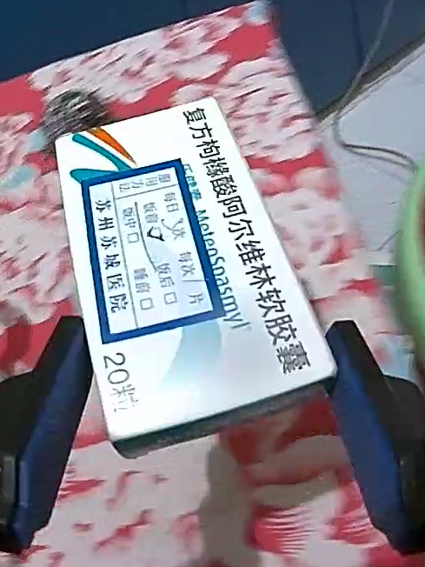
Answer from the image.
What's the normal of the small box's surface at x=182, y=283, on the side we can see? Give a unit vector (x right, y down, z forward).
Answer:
x=-0.07, y=-0.47, z=-0.88
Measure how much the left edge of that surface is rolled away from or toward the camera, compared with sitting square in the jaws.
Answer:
Away from the camera by 5 deg
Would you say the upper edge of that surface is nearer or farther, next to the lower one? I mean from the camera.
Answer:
Farther
